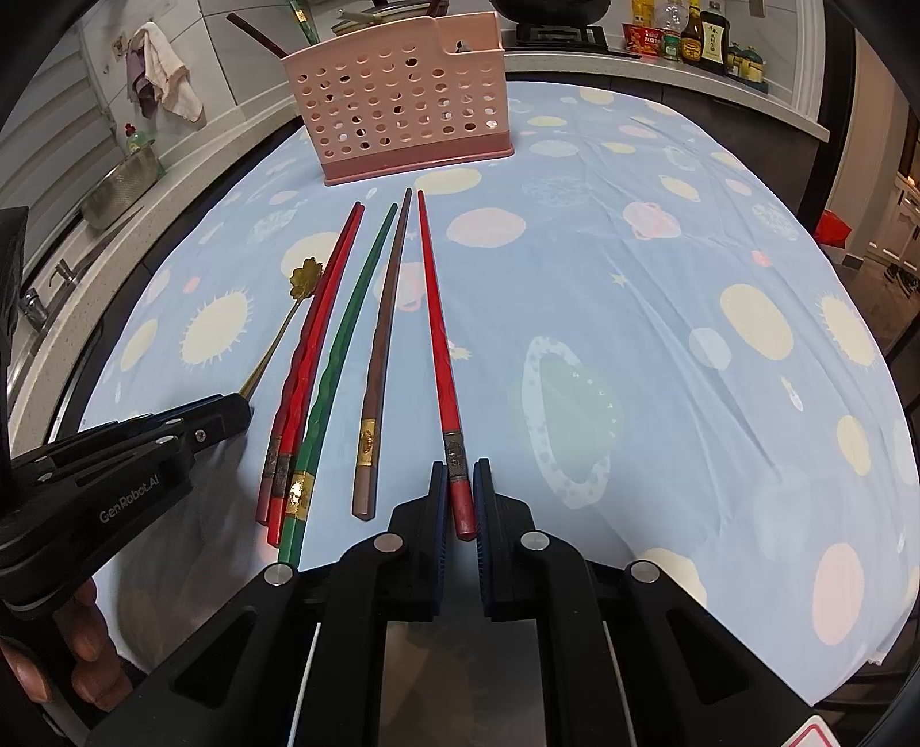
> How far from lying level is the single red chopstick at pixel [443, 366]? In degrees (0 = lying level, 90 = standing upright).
1°
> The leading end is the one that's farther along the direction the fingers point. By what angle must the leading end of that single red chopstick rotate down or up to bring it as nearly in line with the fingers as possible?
Turn it down by 42°
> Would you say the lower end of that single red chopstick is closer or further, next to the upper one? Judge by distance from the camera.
Closer
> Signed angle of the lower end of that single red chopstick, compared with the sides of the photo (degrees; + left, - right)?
-8
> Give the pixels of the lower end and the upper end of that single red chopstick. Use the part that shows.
[469, 541] and [420, 190]
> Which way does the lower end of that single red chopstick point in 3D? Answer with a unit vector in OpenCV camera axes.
x=0.14, y=0.81, z=-0.57
